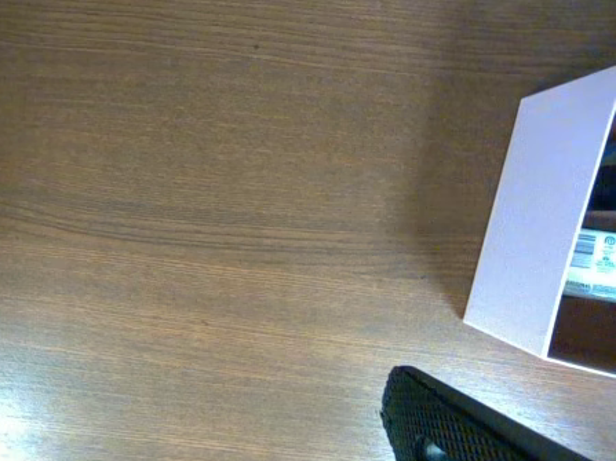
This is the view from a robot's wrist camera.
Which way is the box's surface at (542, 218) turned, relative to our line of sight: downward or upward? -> Upward
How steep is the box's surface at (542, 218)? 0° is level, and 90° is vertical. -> 89 degrees
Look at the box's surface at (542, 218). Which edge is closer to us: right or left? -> The right edge
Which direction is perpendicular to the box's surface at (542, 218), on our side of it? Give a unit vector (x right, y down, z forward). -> x=-0.96, y=-0.20, z=-0.18
